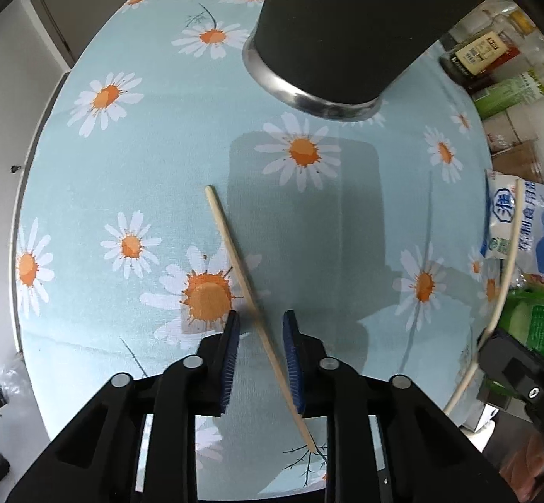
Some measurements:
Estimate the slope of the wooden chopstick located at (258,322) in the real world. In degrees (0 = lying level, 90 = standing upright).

0°

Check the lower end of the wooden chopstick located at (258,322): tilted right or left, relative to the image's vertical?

right

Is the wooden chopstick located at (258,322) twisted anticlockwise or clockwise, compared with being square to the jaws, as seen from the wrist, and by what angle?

anticlockwise by 21°

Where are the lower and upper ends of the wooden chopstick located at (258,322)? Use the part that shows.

(313,454) and (209,185)

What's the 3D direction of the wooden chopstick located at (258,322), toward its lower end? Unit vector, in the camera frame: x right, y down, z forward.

[0.34, 0.94, 0.03]

